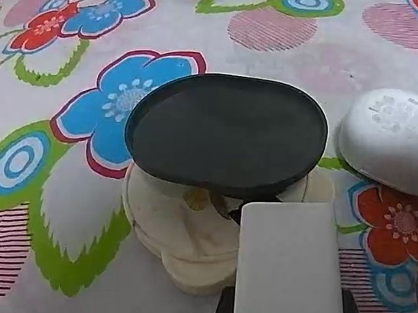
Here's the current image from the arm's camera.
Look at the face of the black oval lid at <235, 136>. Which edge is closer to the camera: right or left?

right

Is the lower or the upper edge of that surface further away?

upper

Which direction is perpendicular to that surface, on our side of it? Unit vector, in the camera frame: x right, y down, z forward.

(-0.17, -0.65, -0.74)

